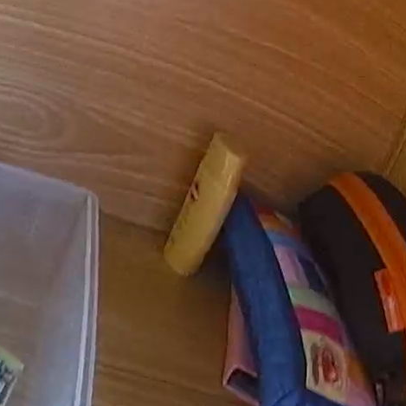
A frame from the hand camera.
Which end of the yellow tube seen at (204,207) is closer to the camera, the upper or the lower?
upper
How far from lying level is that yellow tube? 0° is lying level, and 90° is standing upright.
87 degrees
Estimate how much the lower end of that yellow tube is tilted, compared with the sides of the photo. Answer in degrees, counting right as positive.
-23
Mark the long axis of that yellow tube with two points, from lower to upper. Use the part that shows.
(175,273) and (230,140)
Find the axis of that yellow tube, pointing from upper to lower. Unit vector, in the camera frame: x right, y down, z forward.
(-0.40, 0.85, 0.35)
